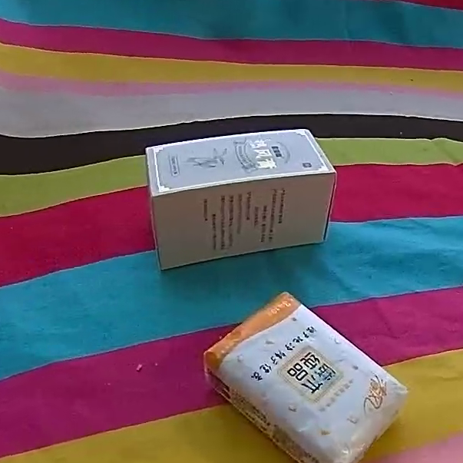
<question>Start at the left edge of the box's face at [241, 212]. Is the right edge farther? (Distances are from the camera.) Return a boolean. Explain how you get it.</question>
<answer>Normal (right, down, forward): (0.22, 0.61, -0.76)
Result: True</answer>
